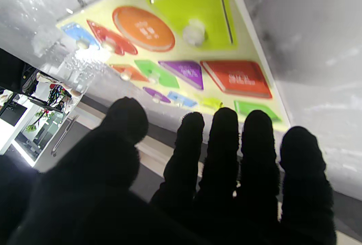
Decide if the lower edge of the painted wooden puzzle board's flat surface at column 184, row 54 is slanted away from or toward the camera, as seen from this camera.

Away

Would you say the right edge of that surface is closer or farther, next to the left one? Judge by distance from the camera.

Closer

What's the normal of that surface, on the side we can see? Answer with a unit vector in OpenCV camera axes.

(-0.42, 0.89, -0.18)

